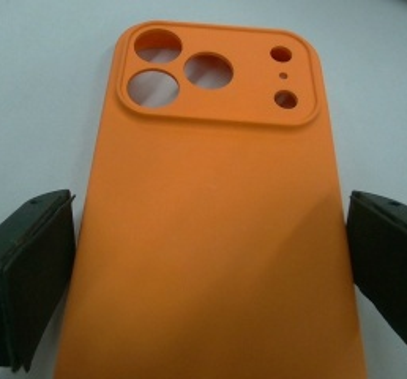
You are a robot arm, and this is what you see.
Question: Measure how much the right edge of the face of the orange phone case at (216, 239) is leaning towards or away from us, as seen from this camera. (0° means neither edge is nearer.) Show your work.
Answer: Normal (right, down, forward): (0.10, -0.39, -0.92)
Result: 8° away

